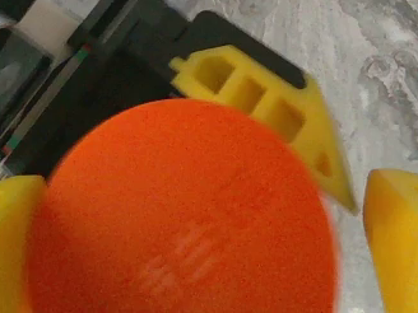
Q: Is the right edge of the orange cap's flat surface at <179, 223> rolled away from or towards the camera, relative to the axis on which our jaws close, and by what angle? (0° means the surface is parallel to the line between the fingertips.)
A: 4 deg towards
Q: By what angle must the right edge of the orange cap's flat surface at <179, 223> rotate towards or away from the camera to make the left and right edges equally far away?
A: Turn it 8 deg away from the camera
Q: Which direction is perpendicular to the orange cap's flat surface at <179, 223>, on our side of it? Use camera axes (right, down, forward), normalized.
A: x=-0.08, y=-0.11, z=-0.99
